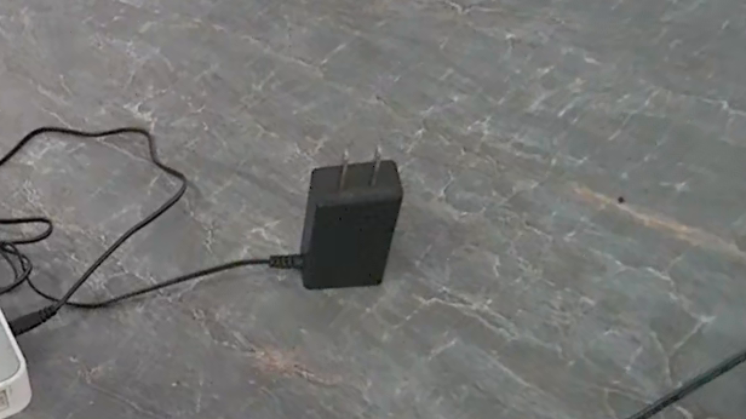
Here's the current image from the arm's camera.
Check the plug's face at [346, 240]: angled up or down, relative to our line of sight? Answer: down
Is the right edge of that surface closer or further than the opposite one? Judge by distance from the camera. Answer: further
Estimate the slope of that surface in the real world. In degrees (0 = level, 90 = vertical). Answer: 89°
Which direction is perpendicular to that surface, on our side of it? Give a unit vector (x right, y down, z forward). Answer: [0.17, 0.63, -0.76]
